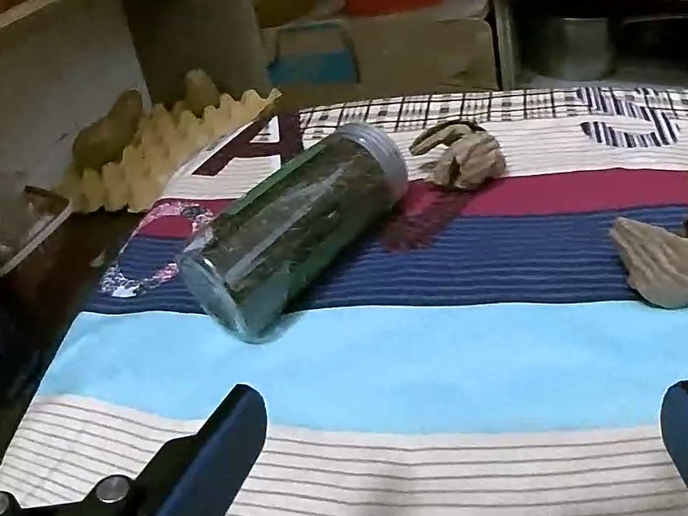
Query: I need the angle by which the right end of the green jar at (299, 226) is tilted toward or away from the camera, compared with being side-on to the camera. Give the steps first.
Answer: Ends: right (397, 142); left (205, 313)
Axis, left to right (right, down, forward): [0.63, -0.62, 0.47]
Result: 29 degrees away from the camera.
